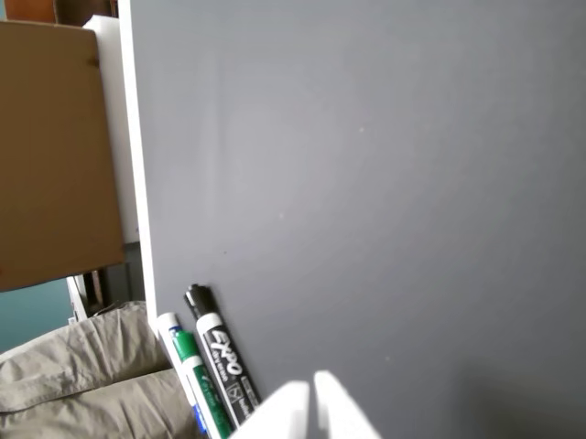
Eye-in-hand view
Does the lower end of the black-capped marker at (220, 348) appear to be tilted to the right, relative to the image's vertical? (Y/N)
Y
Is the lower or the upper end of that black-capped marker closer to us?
the lower end
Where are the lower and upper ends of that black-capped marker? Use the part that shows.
(249, 420) and (194, 284)
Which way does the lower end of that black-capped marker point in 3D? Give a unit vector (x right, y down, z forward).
[0.48, 0.75, -0.45]
